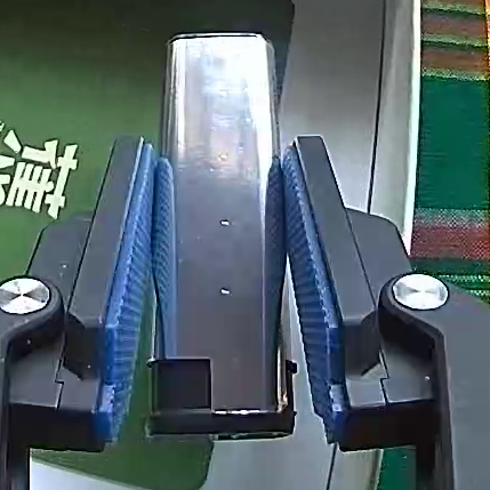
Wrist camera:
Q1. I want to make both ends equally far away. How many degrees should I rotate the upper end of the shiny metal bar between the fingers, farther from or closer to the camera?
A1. turn it 16 deg closer to the camera

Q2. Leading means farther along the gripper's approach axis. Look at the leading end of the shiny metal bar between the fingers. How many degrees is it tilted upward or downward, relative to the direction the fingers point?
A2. 39 deg up

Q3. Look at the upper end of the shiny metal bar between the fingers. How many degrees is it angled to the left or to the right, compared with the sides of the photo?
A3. 1 deg left

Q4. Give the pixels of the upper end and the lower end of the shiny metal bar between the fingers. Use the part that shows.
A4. column 219, row 33 and column 227, row 438

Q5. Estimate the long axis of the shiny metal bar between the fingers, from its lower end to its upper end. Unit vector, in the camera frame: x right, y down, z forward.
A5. (-0.03, -0.97, 0.25)

